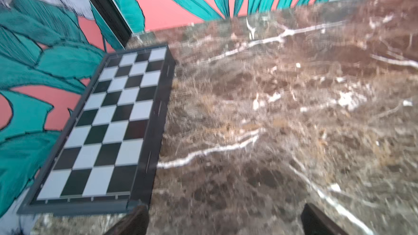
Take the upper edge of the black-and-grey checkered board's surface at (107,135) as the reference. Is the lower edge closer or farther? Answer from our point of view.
closer
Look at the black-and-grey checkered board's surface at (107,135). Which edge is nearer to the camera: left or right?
right
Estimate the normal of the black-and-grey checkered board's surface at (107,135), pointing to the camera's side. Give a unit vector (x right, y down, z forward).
x=-0.24, y=-0.56, z=-0.79
